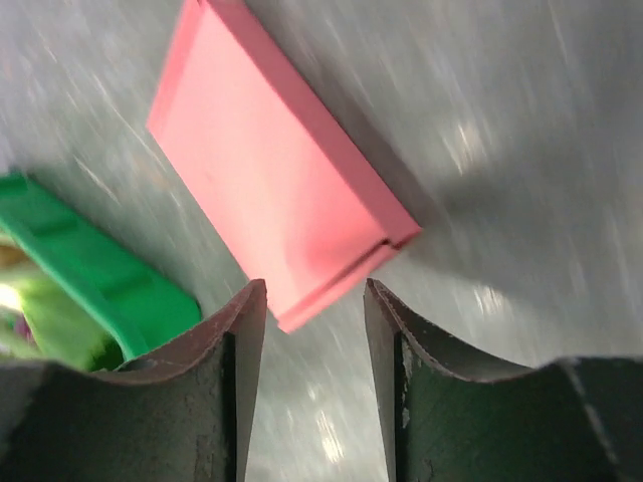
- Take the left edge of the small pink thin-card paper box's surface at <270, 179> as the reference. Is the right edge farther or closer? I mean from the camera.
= Closer
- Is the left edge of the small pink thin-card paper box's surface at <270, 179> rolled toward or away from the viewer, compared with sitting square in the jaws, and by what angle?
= 39 degrees away from the viewer
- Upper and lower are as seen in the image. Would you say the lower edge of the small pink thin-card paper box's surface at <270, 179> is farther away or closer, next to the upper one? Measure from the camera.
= Farther away
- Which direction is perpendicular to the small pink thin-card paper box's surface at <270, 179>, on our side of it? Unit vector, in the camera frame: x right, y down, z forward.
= [-0.61, 0.30, -0.73]
